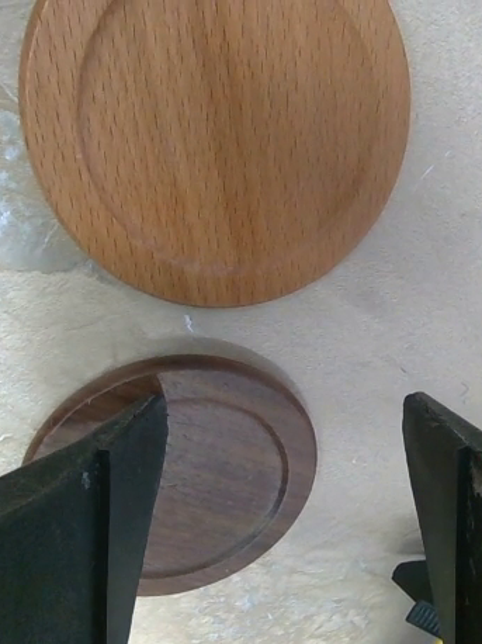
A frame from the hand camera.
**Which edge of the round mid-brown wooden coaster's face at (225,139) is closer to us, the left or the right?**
the left edge

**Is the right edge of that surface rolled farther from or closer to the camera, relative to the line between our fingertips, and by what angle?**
farther from the camera by 18°

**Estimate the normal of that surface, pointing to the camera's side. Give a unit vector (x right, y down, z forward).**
(0.24, 0.41, -0.88)

